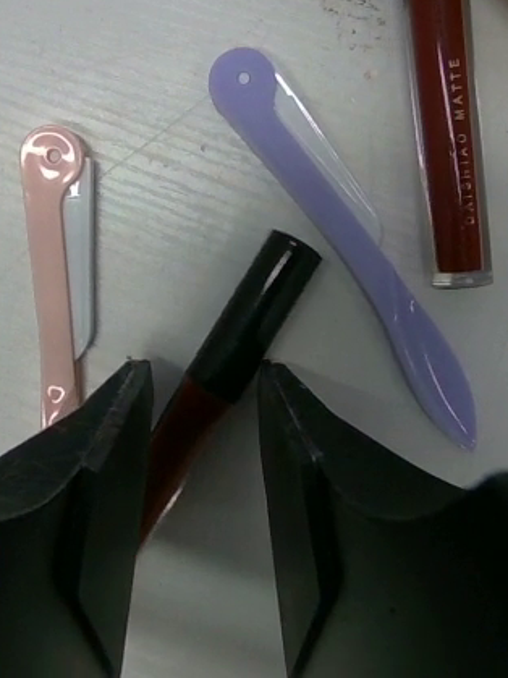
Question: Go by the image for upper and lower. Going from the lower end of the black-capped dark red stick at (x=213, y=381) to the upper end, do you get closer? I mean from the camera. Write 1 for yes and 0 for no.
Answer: 1

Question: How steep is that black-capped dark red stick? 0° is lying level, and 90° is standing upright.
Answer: 2 deg

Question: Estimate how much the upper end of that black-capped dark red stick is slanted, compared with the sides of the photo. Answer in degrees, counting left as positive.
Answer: -30

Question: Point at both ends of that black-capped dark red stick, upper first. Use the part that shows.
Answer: (x=295, y=237) and (x=127, y=534)

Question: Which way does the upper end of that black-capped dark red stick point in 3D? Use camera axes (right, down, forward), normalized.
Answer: (0.49, -0.86, -0.17)

